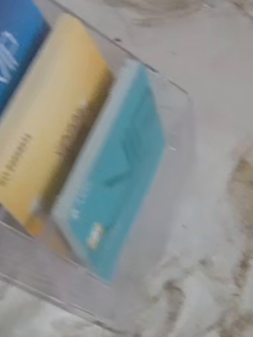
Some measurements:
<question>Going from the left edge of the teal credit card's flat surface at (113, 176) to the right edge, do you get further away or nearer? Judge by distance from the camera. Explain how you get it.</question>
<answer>Normal (right, down, forward): (0.89, 0.14, -0.43)
Result: further away</answer>
